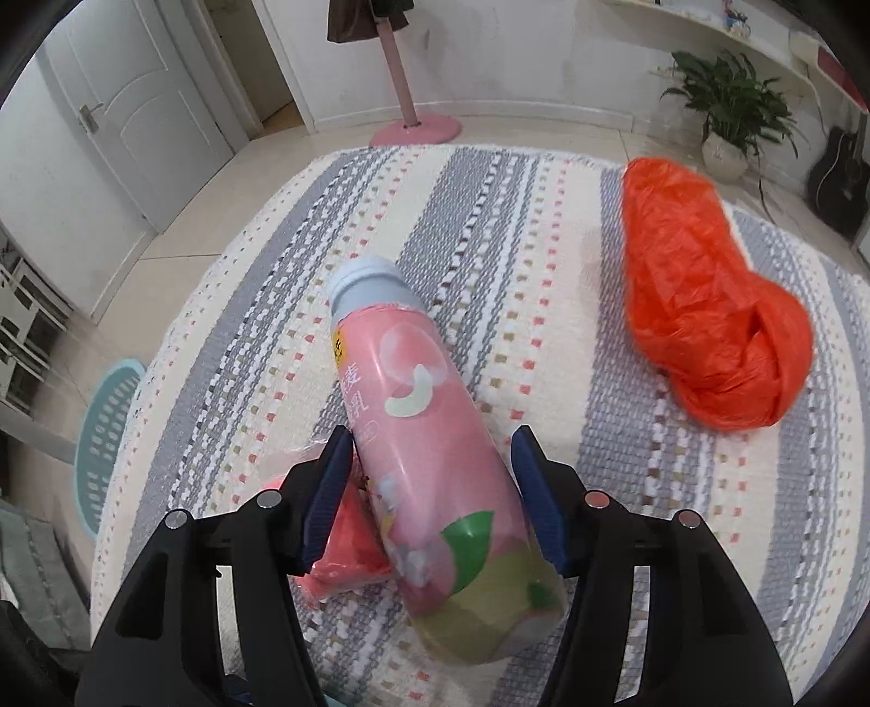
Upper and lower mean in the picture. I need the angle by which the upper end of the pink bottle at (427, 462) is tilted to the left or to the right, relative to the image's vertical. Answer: left by 19°
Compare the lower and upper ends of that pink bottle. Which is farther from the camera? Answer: upper
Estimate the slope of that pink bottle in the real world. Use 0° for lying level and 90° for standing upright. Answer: 4°
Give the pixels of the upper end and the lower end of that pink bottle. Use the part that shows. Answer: (364, 256) and (501, 659)
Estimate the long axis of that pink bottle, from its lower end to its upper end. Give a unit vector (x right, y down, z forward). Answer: [-0.31, -0.77, 0.56]
